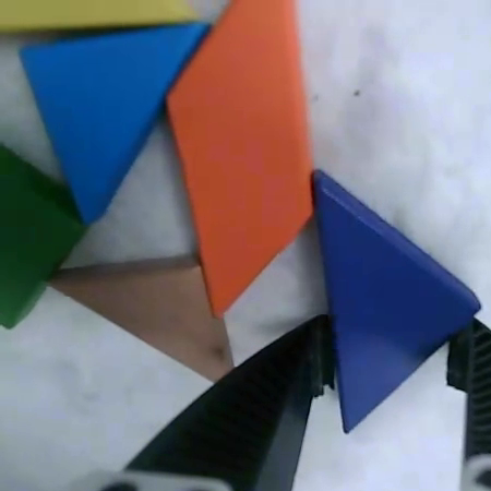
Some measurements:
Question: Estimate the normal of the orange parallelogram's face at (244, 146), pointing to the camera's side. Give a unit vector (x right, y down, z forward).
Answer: [-0.23, 0.43, -0.87]

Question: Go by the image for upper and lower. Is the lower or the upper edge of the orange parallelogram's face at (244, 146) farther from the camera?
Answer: Lower

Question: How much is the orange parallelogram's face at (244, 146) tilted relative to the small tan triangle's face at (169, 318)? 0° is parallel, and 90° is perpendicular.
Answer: 3 deg

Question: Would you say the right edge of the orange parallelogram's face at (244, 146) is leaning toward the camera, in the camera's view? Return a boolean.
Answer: True

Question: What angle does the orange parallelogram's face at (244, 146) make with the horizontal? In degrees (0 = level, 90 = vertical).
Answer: 3 deg

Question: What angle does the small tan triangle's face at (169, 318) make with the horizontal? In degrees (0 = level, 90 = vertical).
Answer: 4 deg

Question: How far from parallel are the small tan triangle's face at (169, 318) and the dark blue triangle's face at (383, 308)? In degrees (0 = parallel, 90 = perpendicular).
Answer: 2 deg

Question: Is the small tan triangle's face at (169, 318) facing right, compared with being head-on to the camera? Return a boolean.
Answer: False

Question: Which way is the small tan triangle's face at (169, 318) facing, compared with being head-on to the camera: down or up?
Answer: Down

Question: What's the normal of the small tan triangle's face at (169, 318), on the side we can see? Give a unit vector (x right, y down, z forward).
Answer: [-0.18, 0.43, -0.89]

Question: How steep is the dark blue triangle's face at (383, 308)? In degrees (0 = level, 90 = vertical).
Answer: 6 deg

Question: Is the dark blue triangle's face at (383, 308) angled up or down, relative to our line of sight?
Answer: Down

